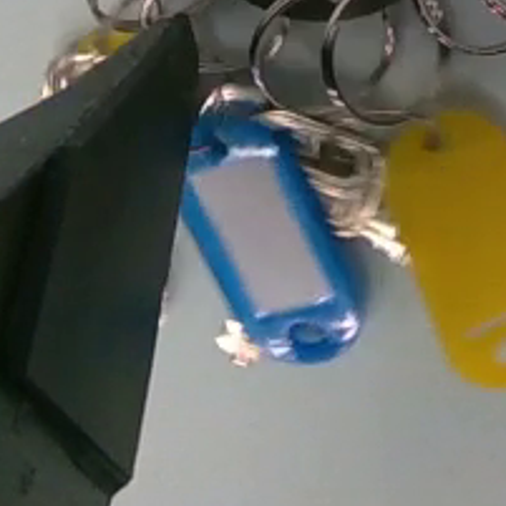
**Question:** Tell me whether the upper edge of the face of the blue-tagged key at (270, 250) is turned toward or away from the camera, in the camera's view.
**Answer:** toward the camera

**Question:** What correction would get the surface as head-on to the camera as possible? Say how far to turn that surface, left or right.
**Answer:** turn it 6° right

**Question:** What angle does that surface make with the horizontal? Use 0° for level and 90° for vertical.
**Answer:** 6°

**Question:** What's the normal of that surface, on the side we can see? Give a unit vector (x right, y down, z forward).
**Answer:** (-0.11, 0.52, -0.85)

